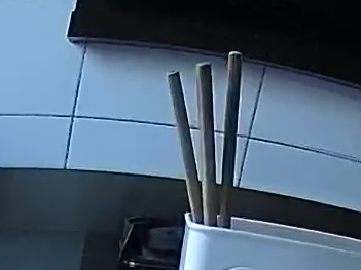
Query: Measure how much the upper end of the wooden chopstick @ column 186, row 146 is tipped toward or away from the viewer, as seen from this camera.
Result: toward the viewer by 16°
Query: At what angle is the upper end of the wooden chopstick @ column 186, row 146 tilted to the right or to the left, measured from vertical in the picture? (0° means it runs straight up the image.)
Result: to the left by 10°
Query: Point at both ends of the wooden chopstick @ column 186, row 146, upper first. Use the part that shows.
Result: column 172, row 70 and column 200, row 222
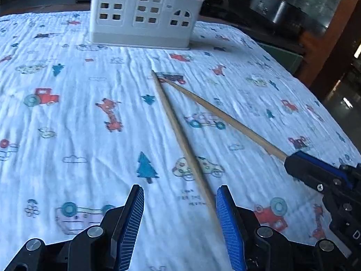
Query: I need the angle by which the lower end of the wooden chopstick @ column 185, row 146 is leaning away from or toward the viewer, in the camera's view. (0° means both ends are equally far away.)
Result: toward the viewer by 39°
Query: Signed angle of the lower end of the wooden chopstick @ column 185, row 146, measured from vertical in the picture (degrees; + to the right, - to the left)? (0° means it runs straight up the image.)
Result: 25
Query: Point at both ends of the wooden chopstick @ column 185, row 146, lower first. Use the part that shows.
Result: column 219, row 221 and column 150, row 70
